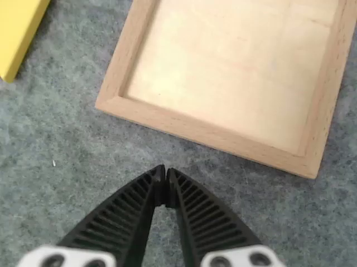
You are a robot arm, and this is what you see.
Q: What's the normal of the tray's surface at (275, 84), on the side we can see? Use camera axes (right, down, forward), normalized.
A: (0.08, -0.08, -0.99)
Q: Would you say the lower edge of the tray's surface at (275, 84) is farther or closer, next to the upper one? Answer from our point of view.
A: Closer
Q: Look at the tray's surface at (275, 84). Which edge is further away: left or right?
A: The right edge
